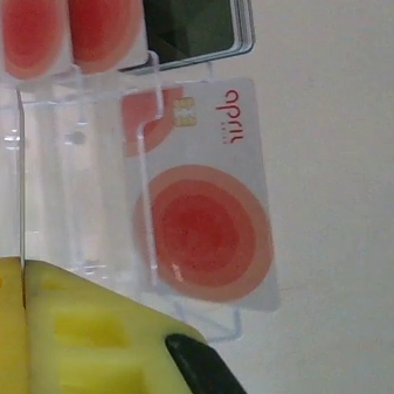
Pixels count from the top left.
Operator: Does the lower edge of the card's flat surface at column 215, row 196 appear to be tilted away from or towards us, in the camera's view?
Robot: away from us
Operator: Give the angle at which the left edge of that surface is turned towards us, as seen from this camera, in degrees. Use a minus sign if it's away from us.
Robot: -16
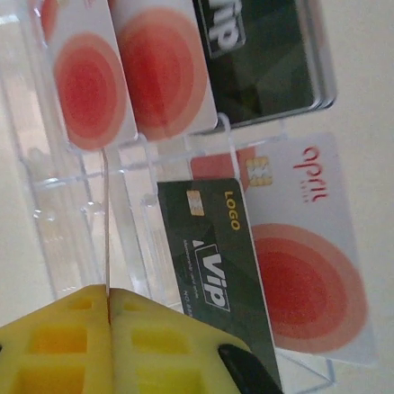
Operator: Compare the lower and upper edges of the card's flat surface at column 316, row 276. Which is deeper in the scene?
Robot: the lower edge
